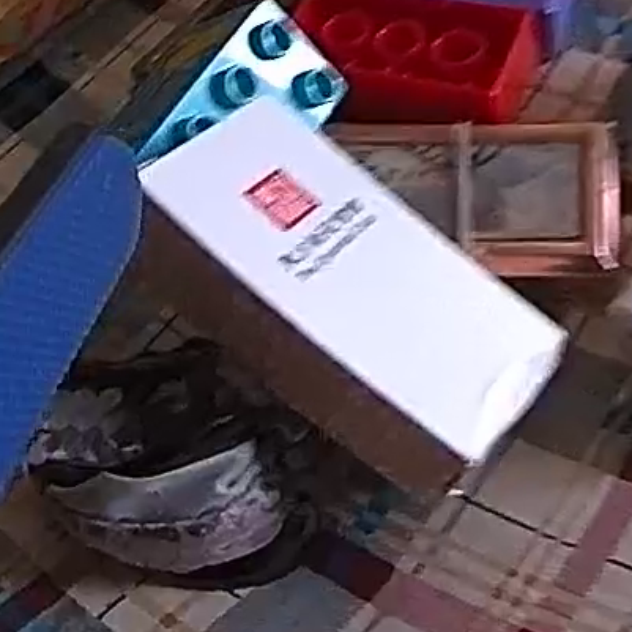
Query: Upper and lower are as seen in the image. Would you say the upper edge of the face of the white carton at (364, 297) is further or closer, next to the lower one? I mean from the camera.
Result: further
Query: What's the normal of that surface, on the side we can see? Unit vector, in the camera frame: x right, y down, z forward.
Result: x=0.29, y=-0.48, z=-0.83
